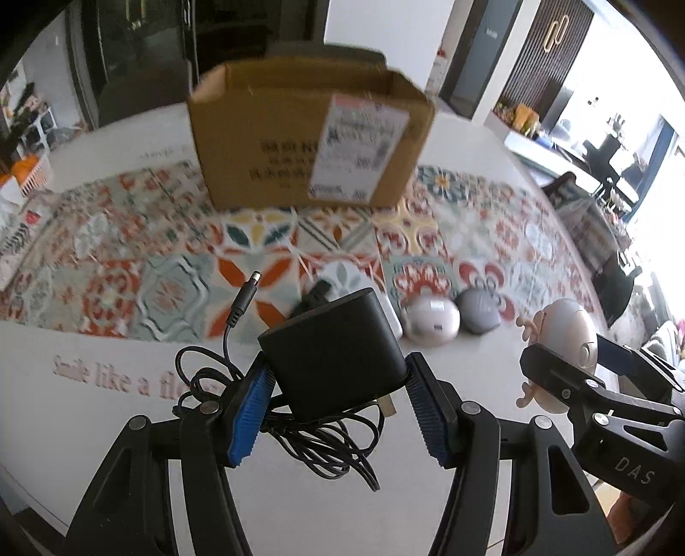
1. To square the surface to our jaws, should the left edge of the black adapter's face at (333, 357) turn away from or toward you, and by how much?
turn it 2° toward me
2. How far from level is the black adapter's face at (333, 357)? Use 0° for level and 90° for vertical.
24°
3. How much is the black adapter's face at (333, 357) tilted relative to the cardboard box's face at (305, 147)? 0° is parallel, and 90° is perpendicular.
69°
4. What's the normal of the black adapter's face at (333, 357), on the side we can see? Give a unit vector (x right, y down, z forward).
[0.00, -0.14, -0.99]
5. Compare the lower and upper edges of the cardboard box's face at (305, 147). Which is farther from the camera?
lower
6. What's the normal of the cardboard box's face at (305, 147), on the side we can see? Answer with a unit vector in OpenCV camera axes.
[0.11, 0.87, -0.48]
